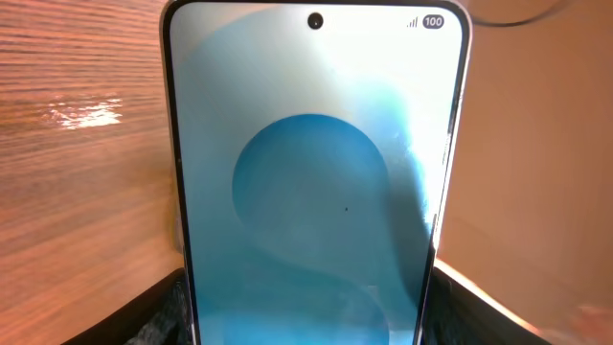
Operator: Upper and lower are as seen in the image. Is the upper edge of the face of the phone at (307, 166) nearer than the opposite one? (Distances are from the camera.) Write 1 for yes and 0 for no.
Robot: 1
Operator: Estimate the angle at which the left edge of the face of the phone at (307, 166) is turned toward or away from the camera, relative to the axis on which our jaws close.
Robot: Away by 2°
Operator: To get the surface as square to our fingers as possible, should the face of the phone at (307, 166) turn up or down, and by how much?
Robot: Turn it down by 9°
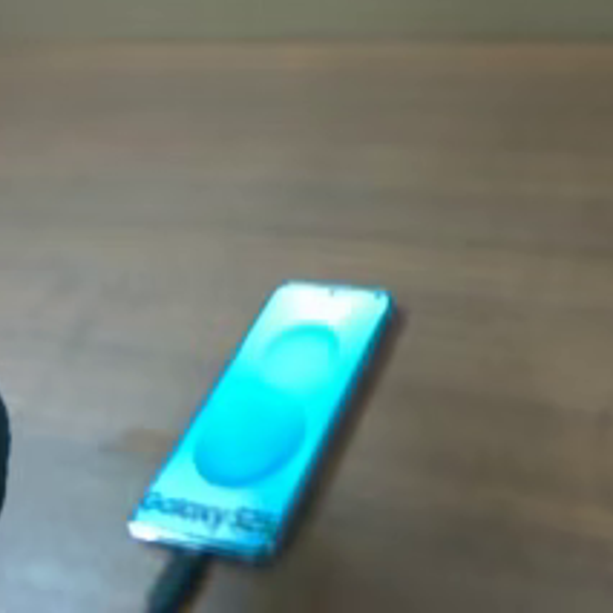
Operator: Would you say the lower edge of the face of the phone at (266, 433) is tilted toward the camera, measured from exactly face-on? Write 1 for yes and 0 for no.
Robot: 1
